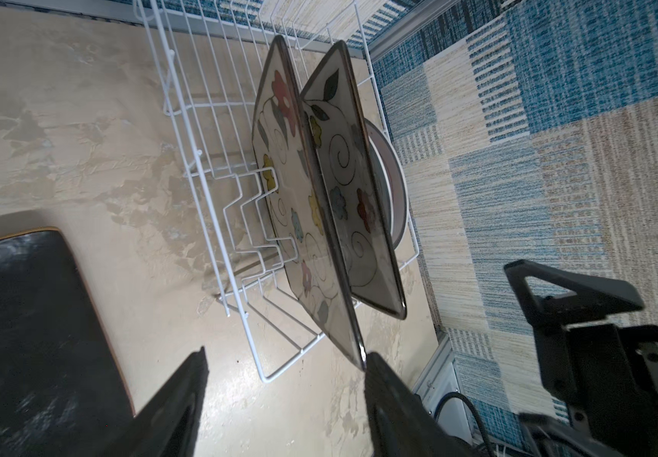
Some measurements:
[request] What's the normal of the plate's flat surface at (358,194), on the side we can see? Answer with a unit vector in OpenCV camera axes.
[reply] [-0.90, 0.25, -0.35]
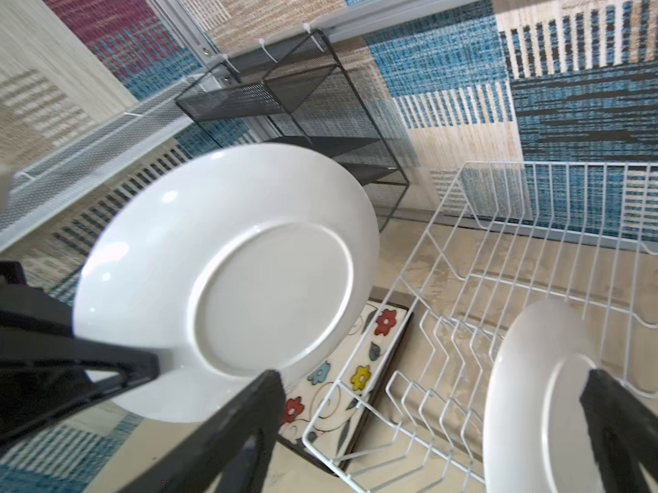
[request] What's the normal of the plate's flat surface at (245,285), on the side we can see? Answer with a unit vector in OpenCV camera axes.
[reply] [0.36, 0.29, -0.88]
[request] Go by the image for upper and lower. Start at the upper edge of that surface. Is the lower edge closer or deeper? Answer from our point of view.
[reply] deeper
